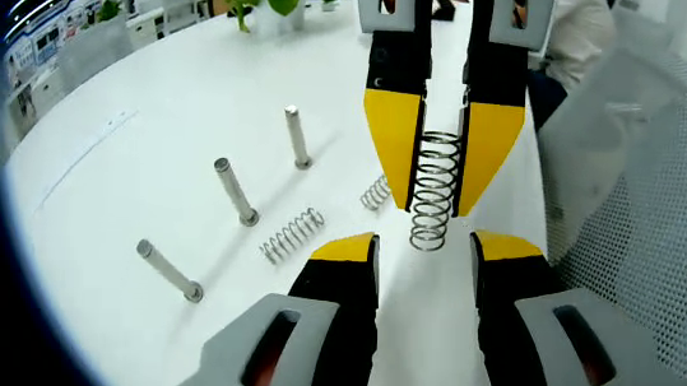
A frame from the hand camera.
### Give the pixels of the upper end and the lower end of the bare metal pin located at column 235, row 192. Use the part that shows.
column 219, row 158 and column 253, row 224

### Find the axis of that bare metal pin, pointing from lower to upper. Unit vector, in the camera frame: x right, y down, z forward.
(-0.10, -0.65, -0.75)

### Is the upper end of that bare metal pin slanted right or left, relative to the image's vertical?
left

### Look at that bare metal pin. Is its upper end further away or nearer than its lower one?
nearer

